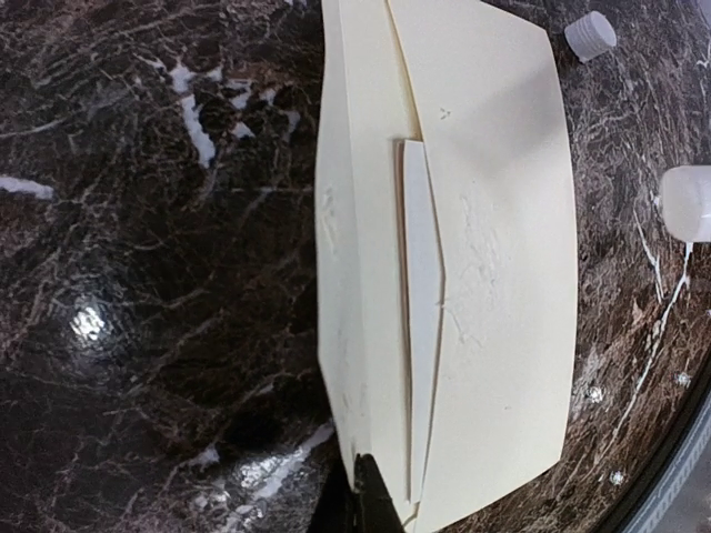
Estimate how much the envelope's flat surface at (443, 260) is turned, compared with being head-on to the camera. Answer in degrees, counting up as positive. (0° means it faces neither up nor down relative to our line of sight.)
2

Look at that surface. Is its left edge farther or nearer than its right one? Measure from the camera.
nearer

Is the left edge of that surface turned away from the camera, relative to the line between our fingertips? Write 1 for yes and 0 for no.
0

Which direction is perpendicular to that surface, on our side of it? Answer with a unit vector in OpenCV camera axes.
(0.37, -0.02, -0.93)

